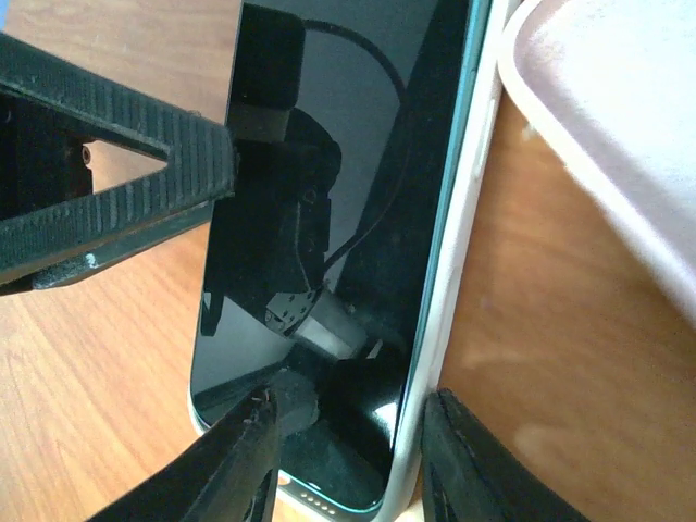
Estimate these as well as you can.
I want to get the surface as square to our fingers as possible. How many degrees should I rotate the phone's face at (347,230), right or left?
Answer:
turn it 36 deg right
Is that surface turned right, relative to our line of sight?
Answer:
no
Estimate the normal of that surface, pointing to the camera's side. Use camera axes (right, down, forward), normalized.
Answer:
(-0.55, -0.02, -0.84)
